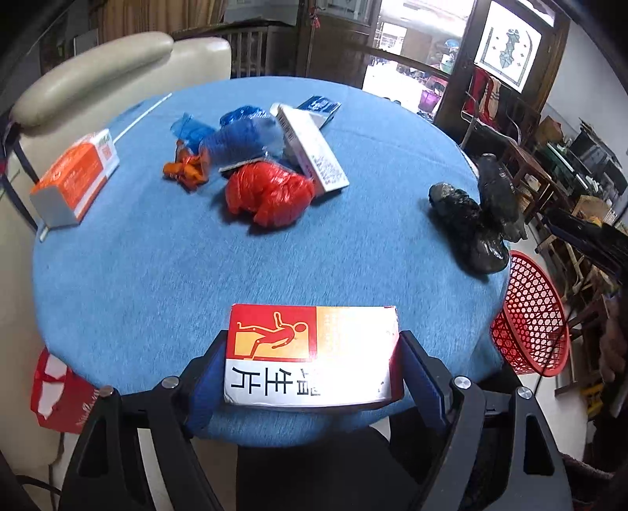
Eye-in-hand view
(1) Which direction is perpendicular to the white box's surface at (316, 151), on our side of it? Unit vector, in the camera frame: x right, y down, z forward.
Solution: [0.64, -0.26, -0.72]
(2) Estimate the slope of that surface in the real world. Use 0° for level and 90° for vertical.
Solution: 36°
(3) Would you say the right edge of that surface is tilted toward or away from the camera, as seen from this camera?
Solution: away
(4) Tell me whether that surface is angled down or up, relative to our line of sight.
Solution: up
